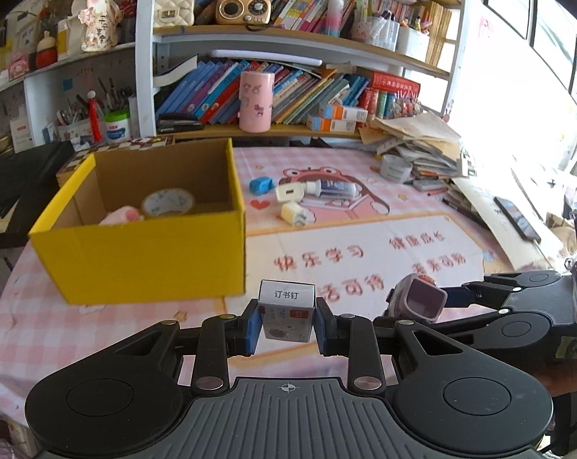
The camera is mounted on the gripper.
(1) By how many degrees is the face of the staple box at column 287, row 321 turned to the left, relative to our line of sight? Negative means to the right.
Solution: 9
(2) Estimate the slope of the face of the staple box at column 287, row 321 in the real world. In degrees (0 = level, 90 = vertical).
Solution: 88°.
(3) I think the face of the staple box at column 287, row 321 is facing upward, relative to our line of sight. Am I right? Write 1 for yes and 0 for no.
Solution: 0
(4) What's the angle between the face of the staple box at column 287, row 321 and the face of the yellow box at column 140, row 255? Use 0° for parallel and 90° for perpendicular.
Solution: 20°.
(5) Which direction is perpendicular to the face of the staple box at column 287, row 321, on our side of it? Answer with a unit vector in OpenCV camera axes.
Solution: (-0.09, 0.56, -0.82)
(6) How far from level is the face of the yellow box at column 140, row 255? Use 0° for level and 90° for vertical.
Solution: 89°.
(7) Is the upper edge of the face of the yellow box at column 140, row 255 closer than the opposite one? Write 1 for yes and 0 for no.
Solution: 1
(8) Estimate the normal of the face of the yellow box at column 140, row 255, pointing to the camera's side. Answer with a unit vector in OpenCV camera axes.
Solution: (0.24, 0.62, -0.75)
